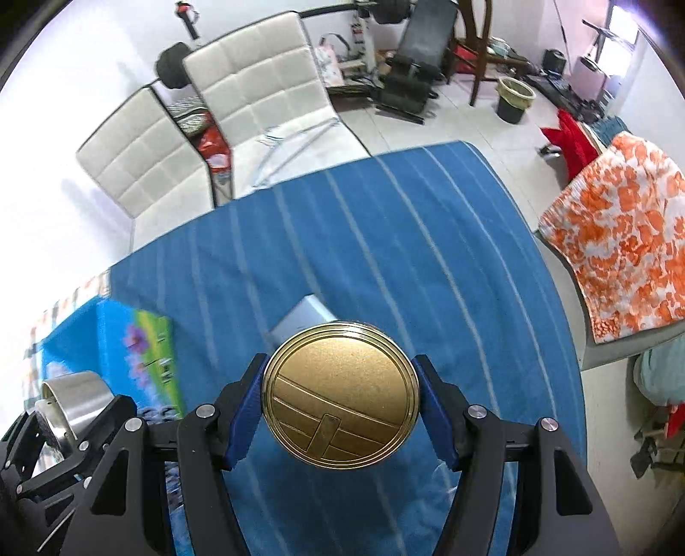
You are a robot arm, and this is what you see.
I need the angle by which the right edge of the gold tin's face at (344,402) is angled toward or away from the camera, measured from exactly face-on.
toward by 3°
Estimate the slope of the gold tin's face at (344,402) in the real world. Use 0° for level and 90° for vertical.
10°
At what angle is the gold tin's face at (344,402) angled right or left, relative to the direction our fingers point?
left by 5°
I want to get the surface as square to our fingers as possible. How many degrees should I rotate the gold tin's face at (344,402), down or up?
turn it down by 22°
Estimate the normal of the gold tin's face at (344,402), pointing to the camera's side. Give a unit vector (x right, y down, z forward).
(-0.06, -0.17, -0.98)
